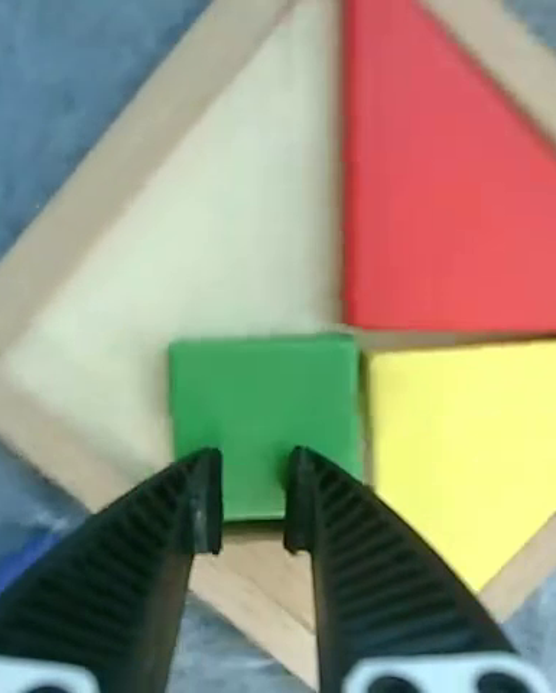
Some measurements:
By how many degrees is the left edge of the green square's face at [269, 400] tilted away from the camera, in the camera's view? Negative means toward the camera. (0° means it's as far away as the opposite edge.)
-1
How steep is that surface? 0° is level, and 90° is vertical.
2°
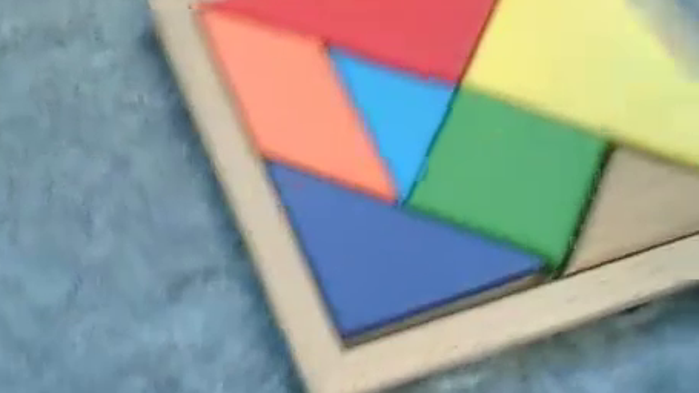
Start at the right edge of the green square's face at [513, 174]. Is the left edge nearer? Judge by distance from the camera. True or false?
true
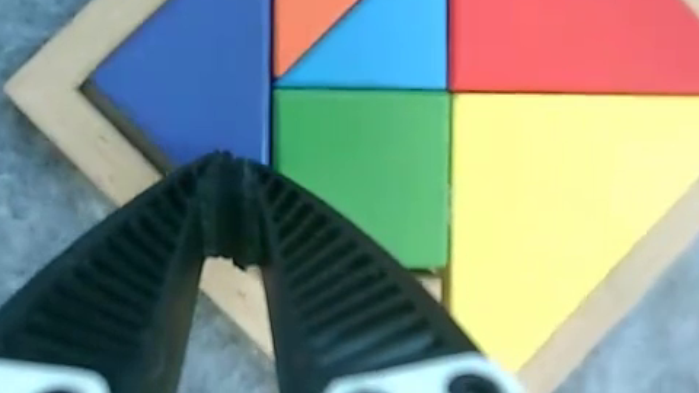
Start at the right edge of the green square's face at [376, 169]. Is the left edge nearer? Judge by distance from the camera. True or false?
true
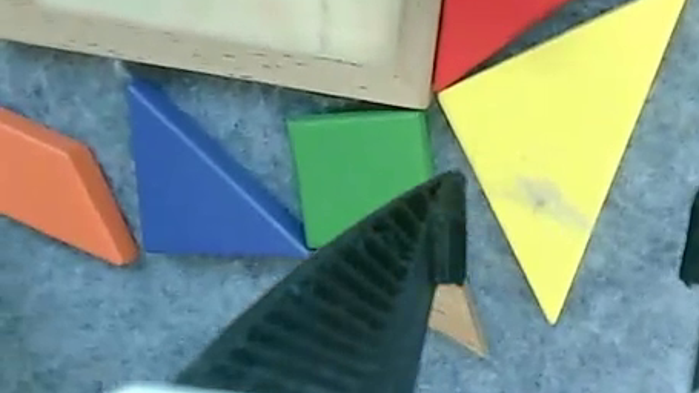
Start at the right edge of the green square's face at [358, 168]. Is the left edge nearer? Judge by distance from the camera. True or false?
false
